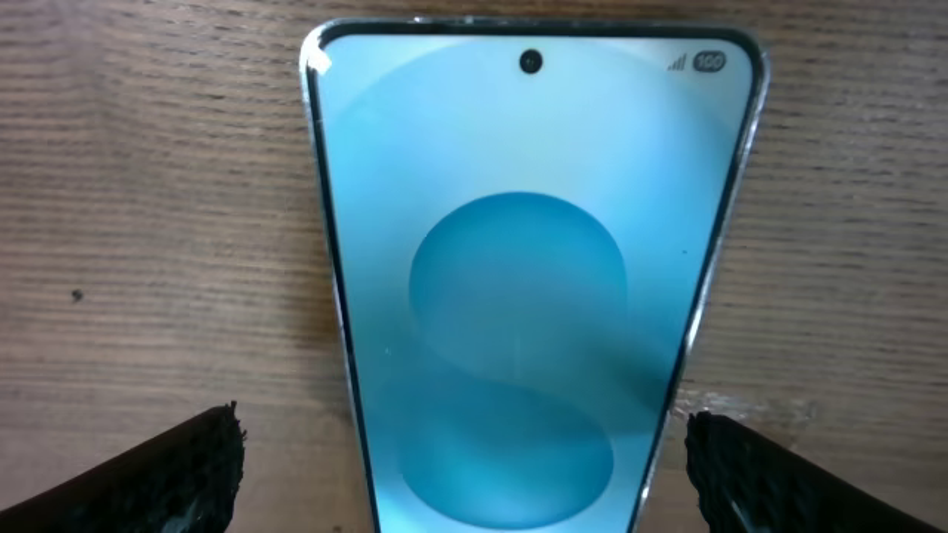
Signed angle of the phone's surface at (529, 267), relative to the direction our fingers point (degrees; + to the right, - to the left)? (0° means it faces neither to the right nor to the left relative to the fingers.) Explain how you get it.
Normal (right, down, forward): (-0.03, 0.46, -0.89)
Fingers: (0.01, -0.44, 0.90)
Result: -1
